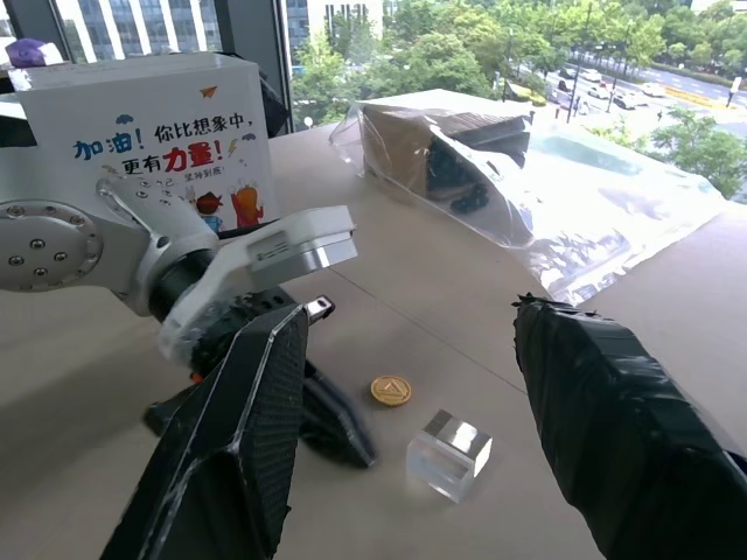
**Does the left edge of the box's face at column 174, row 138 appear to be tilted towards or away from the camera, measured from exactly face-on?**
Towards the camera.

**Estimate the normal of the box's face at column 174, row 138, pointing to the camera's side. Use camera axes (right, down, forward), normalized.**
x=0.59, y=0.31, z=-0.75

